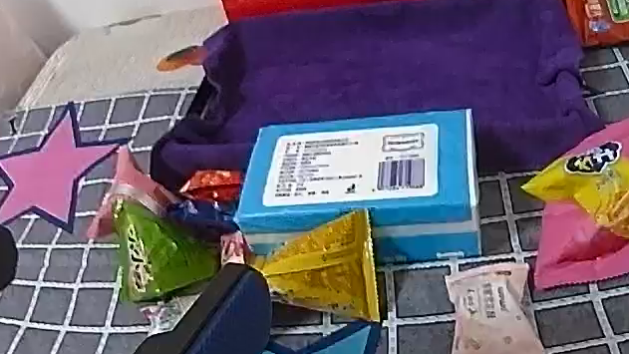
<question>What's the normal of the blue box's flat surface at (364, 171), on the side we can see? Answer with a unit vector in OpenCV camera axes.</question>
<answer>x=-0.26, y=-0.66, z=-0.70</answer>
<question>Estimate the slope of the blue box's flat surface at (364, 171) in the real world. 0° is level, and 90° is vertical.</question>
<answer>4°.</answer>
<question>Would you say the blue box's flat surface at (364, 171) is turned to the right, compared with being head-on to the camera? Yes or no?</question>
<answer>No.</answer>
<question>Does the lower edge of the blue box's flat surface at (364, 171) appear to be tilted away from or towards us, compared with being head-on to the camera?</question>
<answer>Towards.</answer>
